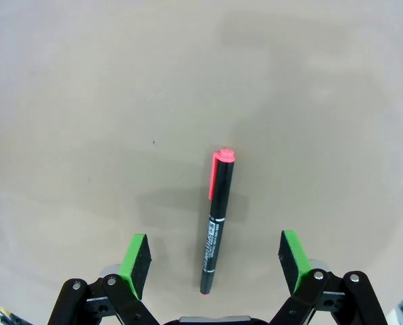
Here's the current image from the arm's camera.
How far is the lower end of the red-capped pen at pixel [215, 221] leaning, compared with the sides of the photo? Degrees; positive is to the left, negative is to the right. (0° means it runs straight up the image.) 8
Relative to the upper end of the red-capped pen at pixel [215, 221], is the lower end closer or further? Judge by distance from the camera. Further
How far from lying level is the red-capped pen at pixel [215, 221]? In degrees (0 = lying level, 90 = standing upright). 0°
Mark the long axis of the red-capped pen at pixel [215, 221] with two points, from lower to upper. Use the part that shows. [205, 294] and [225, 148]
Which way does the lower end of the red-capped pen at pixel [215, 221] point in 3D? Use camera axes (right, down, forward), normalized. [-0.09, 0.92, 0.37]
